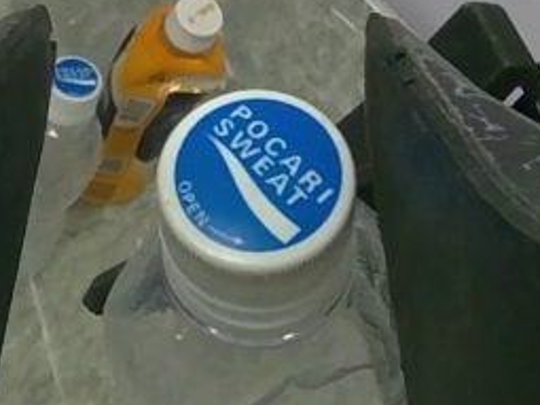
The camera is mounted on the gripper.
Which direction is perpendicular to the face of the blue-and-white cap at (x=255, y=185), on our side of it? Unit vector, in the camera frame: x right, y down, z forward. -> (0.00, -0.37, -0.93)
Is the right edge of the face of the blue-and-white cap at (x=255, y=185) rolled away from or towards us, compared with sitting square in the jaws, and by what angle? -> 2° towards.
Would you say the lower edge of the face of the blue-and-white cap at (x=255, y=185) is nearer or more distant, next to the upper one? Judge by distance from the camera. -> Nearer.
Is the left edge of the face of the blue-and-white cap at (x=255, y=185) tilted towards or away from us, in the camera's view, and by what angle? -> 1° away.
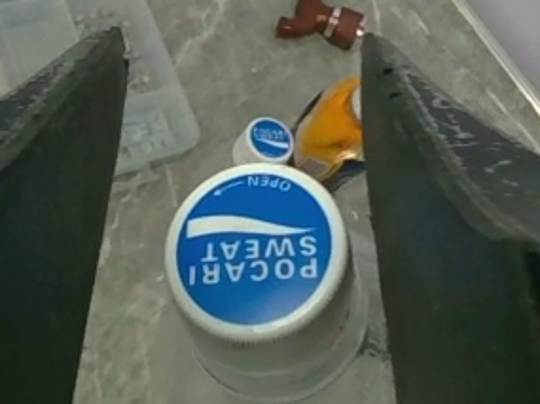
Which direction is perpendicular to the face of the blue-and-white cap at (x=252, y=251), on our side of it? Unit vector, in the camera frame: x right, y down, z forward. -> (-0.16, -0.39, -0.91)
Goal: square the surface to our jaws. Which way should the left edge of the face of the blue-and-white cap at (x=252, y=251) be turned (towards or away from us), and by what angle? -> Turn it 9° towards us.
